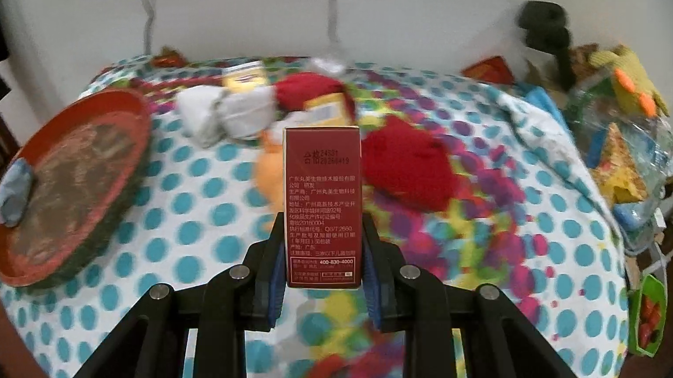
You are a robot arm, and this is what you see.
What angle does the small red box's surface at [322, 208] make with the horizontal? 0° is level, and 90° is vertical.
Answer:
40°
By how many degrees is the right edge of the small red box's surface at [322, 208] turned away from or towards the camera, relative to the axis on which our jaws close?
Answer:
1° towards the camera
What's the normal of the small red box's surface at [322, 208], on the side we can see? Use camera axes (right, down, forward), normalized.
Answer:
[0.03, 0.05, -1.00]
